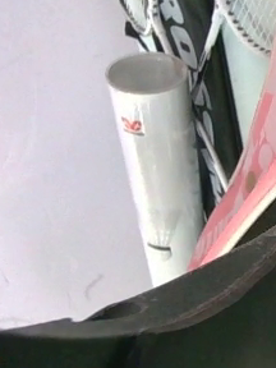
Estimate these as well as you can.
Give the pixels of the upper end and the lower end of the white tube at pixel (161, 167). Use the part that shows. (143, 53) and (179, 281)
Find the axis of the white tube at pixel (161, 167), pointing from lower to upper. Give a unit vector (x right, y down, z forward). x=-0.14, y=-0.73, z=-0.67
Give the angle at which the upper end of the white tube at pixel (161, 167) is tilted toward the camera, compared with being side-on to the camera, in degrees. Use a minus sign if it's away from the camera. 43
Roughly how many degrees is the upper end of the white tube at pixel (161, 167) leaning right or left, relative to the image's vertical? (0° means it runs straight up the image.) 9 degrees left
